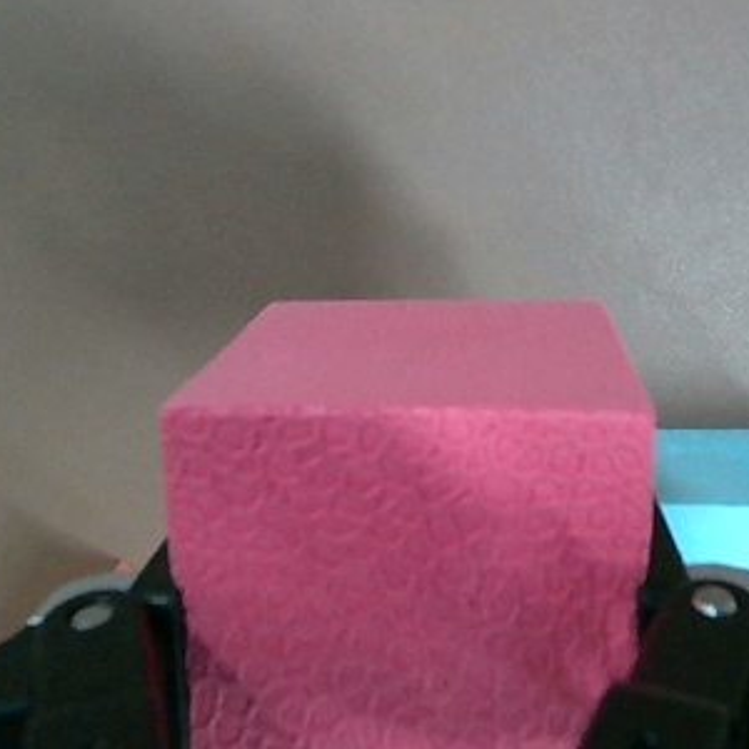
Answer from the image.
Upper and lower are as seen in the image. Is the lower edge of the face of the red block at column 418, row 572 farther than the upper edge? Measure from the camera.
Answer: yes
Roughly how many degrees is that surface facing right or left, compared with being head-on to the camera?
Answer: left by 4 degrees
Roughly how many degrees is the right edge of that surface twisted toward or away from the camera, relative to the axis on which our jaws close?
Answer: 0 degrees
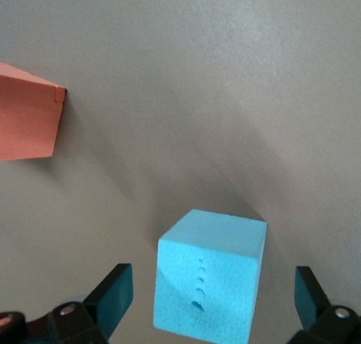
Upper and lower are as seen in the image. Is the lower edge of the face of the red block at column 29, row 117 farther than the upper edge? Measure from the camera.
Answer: yes
